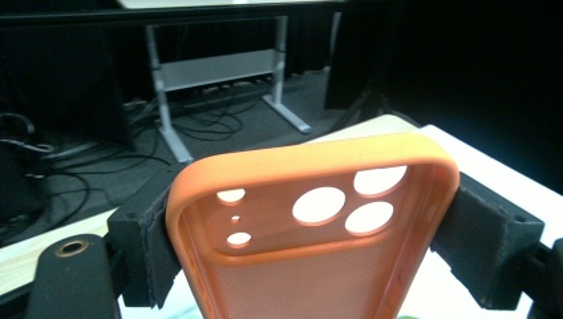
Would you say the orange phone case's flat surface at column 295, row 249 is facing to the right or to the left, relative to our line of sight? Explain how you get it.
Normal (right, down, forward): x=0.14, y=0.53, z=-0.83
Result: To the right.

